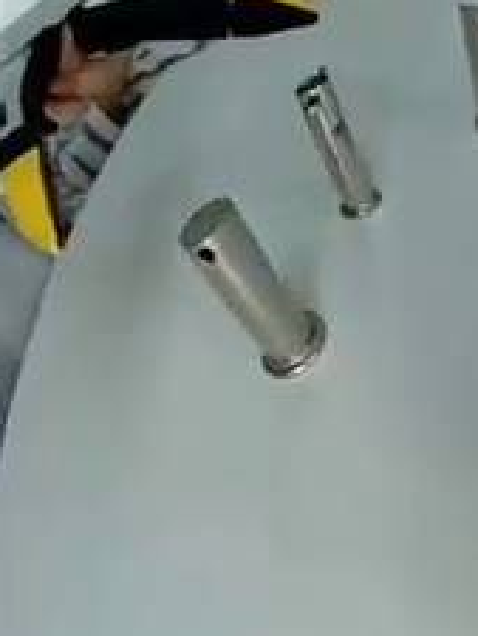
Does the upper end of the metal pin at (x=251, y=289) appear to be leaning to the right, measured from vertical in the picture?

Nope

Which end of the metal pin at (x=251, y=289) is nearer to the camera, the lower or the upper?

Upper

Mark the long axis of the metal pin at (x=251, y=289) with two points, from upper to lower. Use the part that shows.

(x=196, y=211) and (x=311, y=364)

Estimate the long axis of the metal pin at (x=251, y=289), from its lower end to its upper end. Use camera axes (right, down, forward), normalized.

x=-0.54, y=-0.58, z=-0.61

